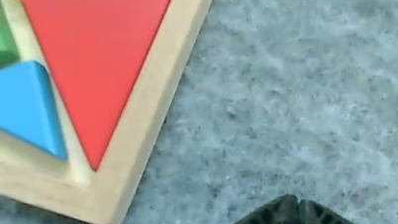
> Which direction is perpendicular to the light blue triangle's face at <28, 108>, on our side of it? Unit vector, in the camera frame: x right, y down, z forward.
x=-0.25, y=-0.25, z=-0.94
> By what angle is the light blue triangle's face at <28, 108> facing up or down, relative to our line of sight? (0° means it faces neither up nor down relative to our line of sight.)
up by 17°
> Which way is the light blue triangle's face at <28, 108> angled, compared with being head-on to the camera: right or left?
left
